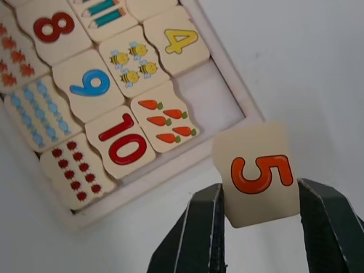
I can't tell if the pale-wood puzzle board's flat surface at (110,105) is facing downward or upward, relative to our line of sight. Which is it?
upward

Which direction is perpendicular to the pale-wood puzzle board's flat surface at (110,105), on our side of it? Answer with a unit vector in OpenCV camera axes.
(-0.01, -0.12, -0.99)

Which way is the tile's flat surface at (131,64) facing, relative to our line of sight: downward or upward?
upward

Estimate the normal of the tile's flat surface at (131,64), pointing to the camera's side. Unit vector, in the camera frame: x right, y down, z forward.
(0.00, -0.12, -0.99)

